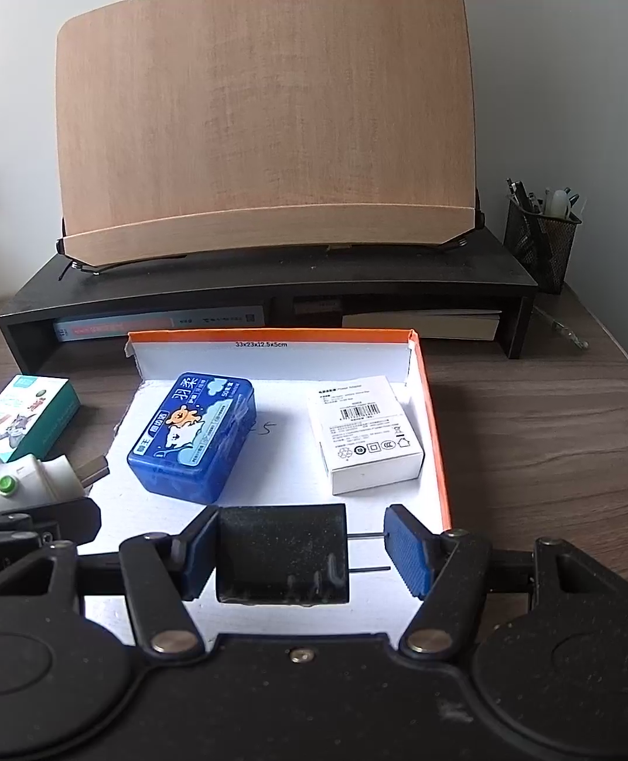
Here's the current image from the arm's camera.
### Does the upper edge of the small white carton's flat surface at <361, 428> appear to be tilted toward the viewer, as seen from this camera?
No

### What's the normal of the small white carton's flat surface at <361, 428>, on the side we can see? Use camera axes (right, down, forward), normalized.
[-0.05, -0.76, -0.65]

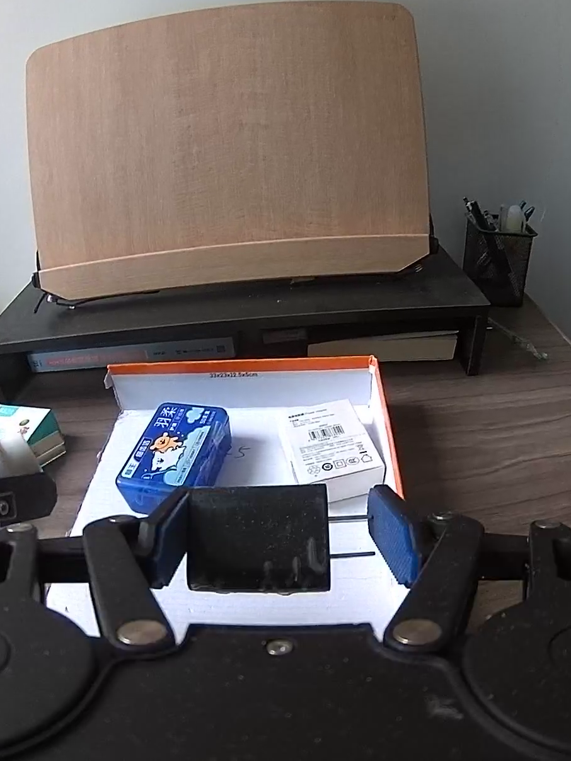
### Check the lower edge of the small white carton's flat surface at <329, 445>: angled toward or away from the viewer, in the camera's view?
Toward

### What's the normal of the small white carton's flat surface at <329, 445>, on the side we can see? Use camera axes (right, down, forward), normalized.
[-0.07, -0.79, -0.60]

